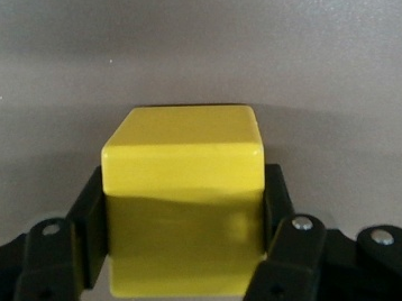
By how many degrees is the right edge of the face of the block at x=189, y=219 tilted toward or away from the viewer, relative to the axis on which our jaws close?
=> 1° toward
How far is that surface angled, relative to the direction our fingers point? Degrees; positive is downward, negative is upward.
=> -4
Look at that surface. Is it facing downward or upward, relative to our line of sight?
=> down
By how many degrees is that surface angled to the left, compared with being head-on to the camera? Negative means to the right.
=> 4
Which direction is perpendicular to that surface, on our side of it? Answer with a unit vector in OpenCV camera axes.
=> [-0.04, 0.30, -0.95]
